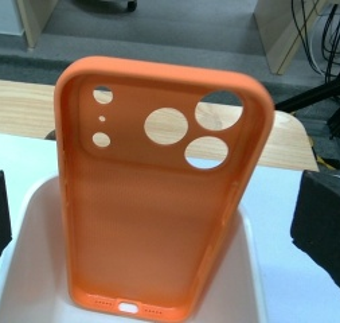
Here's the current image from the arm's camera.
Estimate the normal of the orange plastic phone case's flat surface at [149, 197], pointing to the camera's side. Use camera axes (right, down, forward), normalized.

[-0.02, 0.57, -0.82]

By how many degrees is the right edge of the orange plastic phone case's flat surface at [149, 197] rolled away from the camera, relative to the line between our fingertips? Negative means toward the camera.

-9

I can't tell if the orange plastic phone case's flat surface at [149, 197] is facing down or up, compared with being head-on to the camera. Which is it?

down

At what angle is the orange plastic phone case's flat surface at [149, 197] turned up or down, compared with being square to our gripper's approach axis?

17 deg down

